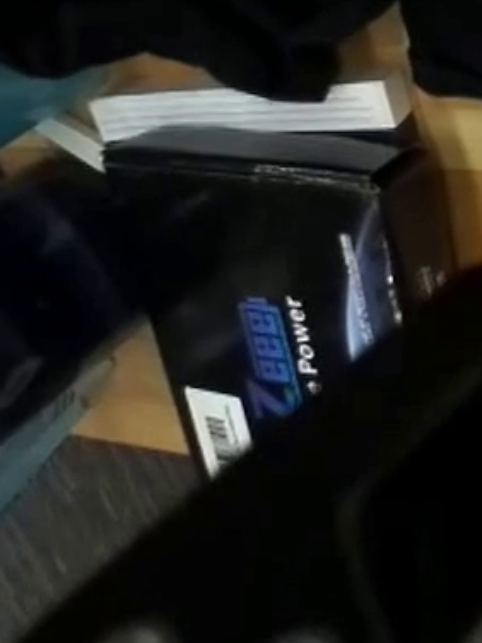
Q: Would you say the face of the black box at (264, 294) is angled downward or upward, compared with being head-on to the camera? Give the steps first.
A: Normal (right, down, forward): (-0.65, 0.45, -0.61)
Result: Down.
